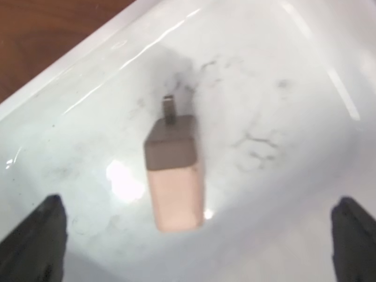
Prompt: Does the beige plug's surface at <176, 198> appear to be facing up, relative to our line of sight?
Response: no

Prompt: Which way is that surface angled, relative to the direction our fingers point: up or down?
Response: up

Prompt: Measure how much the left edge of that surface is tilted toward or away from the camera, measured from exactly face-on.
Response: away from the camera by 3°

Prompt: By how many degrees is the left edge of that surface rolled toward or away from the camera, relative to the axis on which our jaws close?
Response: toward the camera by 1°

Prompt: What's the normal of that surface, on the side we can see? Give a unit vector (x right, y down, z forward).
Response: x=-0.01, y=0.44, z=-0.90

